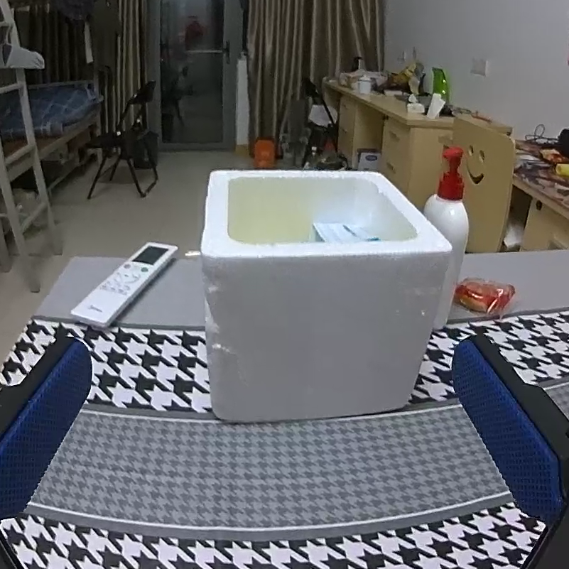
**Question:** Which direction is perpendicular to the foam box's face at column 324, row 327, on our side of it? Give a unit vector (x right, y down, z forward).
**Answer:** x=0.12, y=0.53, z=-0.84

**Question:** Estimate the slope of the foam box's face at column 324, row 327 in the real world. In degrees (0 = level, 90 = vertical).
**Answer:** 90 degrees

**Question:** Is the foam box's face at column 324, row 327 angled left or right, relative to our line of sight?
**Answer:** right

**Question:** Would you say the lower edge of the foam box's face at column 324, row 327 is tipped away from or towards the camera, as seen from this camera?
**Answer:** away

